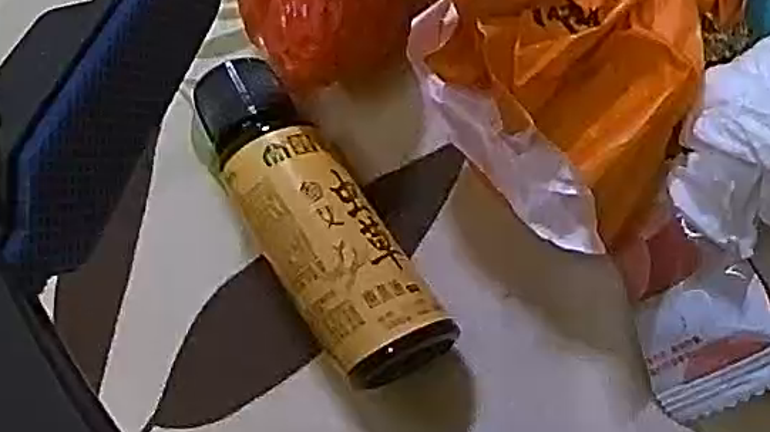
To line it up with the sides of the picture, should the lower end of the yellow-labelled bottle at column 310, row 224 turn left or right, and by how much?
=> turn it 33 degrees left
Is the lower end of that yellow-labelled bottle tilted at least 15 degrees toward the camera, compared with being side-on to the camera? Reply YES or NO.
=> YES
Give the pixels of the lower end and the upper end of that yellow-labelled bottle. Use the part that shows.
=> column 416, row 372 and column 218, row 67
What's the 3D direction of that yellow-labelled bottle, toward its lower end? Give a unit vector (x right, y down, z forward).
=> [0.51, 0.78, -0.36]
